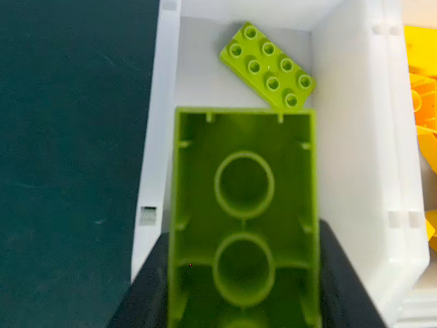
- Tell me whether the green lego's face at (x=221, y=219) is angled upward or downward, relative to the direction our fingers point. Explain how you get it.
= Normal (right, down, forward): [0.03, 0.08, -1.00]
Fingers: [0.03, -0.71, 0.70]
Result: up
